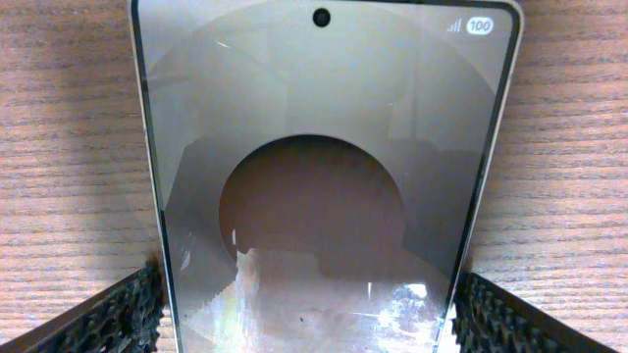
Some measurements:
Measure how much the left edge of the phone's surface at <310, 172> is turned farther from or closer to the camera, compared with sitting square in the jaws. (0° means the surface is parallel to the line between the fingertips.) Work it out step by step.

Normal (right, down, forward): x=-0.02, y=0.35, z=-0.93
Line between the fingertips: x=1.00, y=0.01, z=-0.01
Result: 1° farther

